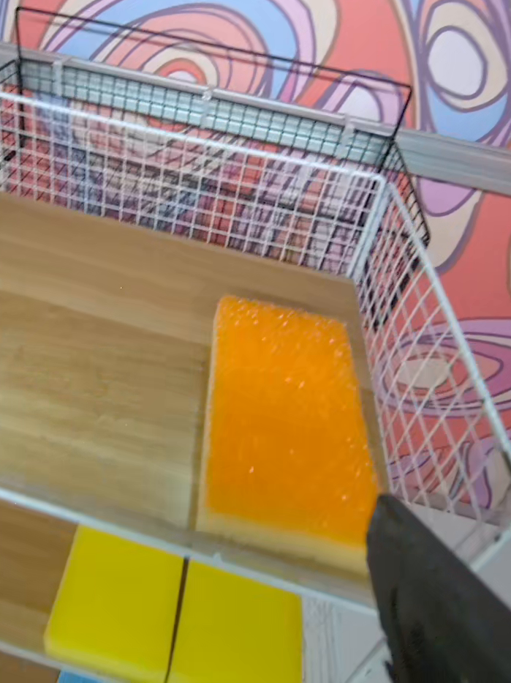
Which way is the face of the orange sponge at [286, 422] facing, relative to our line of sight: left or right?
right
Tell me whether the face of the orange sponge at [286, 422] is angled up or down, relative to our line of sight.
up
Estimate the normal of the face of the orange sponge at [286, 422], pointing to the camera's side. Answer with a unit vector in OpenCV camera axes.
x=0.21, y=-0.69, z=-0.69
